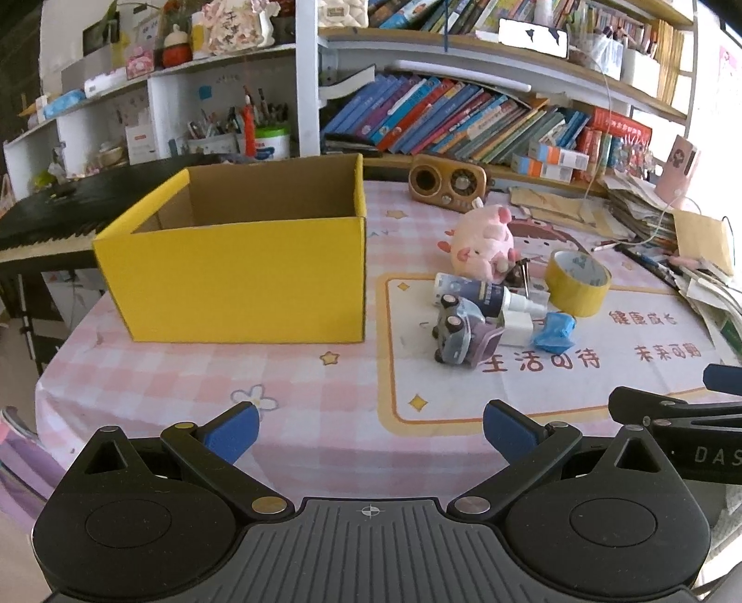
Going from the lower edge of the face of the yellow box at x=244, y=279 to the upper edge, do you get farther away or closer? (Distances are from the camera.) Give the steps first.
Normal (right, down, forward): [0.04, 0.60, -0.80]
Result: closer
